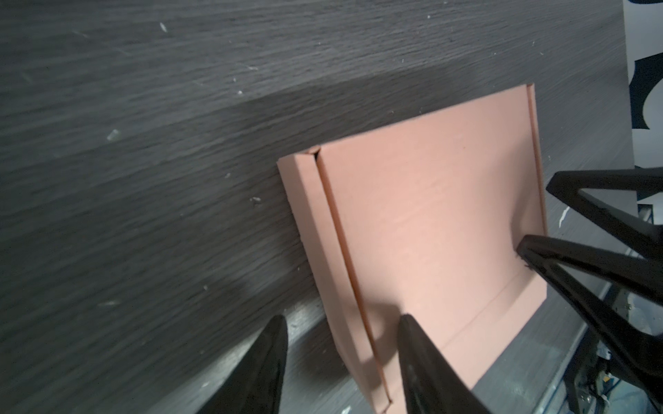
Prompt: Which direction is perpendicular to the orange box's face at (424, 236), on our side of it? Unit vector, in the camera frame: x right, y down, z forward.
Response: (0.44, 0.08, -0.90)

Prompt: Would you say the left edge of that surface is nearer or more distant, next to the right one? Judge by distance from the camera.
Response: Nearer

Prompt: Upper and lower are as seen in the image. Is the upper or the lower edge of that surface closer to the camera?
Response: The upper edge

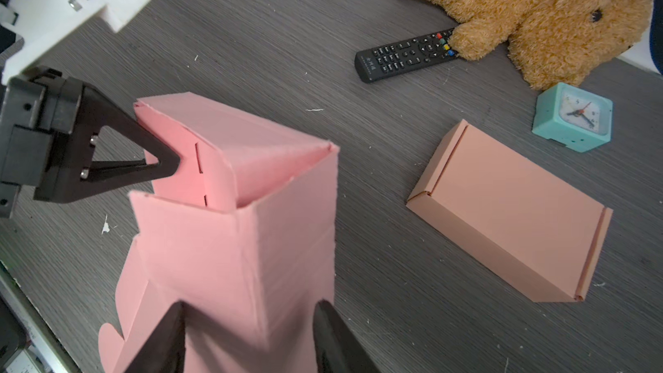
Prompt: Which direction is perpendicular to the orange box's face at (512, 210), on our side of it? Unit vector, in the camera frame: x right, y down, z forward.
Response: (0.24, -0.28, -0.93)

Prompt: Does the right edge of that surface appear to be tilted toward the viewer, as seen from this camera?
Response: No

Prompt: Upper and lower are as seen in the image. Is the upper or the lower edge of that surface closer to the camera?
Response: The lower edge

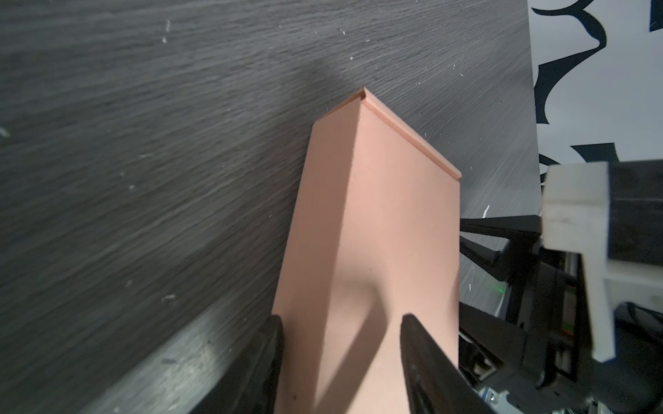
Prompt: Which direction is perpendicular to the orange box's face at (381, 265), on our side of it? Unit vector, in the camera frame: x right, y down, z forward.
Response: (0.60, -0.10, -0.80)

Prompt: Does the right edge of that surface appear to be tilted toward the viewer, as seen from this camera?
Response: No

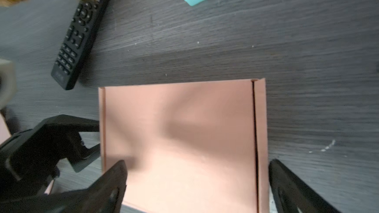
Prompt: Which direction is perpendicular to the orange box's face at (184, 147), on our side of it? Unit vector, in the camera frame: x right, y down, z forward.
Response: (-0.41, 0.15, -0.90)

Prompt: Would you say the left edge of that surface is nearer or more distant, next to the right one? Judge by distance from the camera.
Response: More distant

